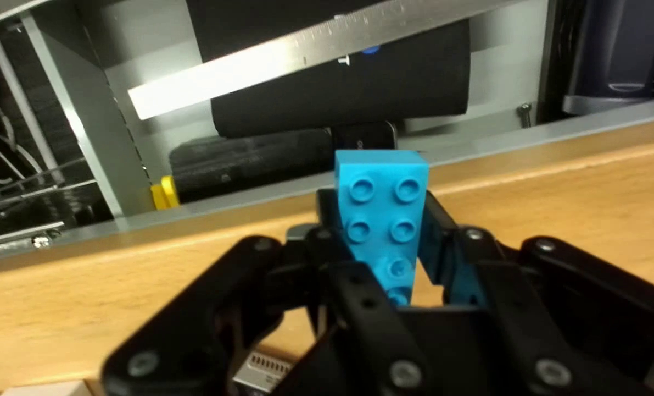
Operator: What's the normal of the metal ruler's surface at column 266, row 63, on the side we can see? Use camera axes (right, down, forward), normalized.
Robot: x=-0.12, y=0.37, z=-0.92
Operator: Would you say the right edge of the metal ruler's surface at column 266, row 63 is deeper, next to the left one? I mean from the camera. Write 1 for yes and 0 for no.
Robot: 0
